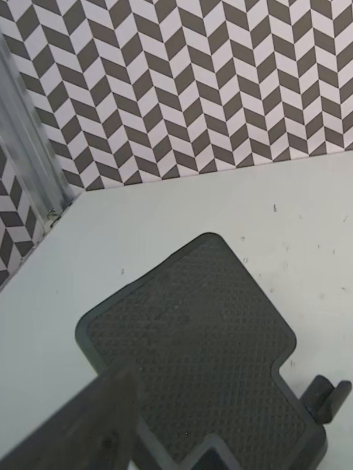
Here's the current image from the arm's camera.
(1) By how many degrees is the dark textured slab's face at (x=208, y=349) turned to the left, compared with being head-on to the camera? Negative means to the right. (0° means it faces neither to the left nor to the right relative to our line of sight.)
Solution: -13
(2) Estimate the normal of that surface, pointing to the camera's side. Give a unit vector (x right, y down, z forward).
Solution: (0.15, -0.33, -0.93)
